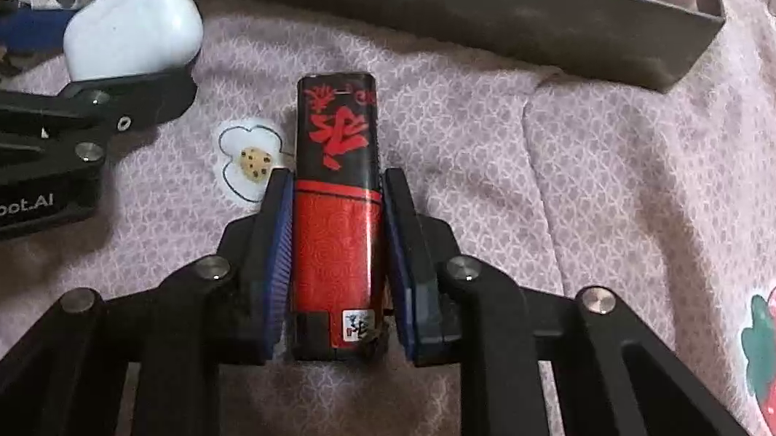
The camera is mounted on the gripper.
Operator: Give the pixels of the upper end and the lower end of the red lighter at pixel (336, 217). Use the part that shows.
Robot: (333, 73) and (340, 360)
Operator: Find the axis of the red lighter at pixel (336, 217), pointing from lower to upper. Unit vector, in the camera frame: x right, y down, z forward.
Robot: (-0.06, -0.97, 0.22)
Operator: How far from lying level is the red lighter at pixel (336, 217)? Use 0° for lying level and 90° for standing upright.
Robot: 1°
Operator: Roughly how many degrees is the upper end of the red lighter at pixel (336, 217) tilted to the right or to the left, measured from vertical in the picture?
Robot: left by 1°
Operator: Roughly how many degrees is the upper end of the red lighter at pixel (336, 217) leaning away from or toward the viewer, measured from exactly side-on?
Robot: away by 14°
